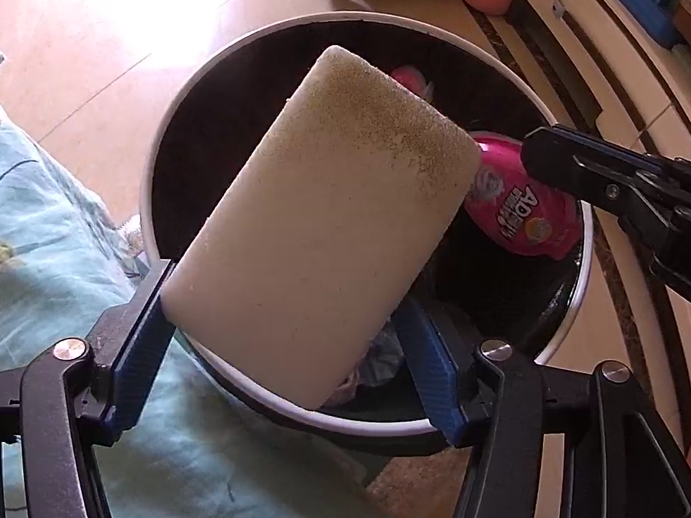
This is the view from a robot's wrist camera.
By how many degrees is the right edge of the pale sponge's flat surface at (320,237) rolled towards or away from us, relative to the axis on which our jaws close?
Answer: towards by 4°
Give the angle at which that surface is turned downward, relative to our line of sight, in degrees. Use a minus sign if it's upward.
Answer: 4
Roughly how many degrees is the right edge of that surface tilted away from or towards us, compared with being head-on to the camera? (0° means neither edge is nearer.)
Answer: away by 2°
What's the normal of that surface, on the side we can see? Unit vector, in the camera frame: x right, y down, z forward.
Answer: [0.10, 0.12, -0.99]
